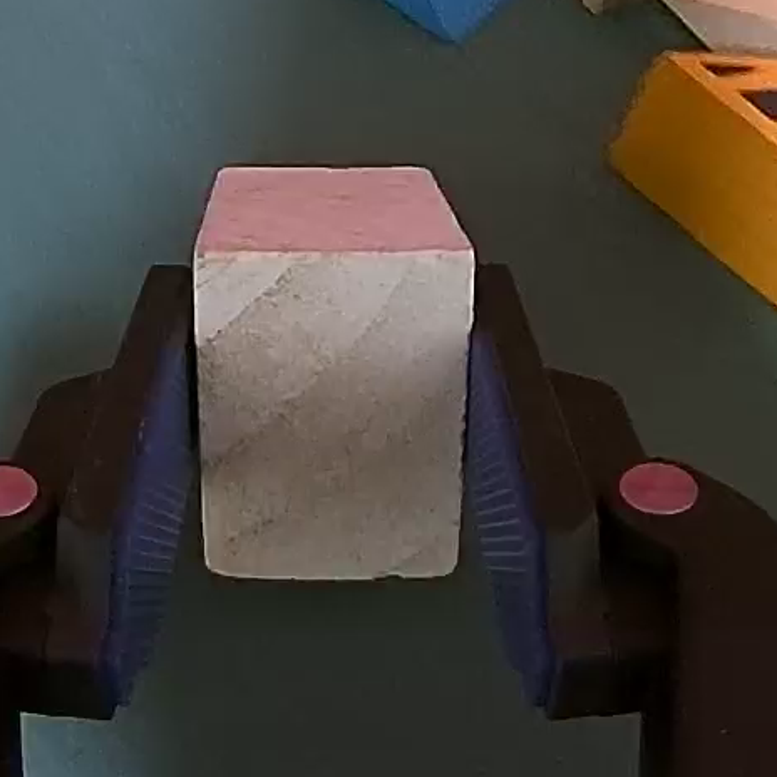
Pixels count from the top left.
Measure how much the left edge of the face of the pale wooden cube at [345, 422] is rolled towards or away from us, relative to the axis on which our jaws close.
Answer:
0°
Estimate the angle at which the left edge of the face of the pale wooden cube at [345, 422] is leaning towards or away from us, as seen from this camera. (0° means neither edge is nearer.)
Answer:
2° towards
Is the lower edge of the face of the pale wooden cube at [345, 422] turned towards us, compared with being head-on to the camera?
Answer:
no
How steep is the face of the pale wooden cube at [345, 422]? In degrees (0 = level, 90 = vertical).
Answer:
49°
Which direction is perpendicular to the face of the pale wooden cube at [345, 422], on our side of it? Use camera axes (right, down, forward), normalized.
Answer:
(0.07, 0.46, -0.89)
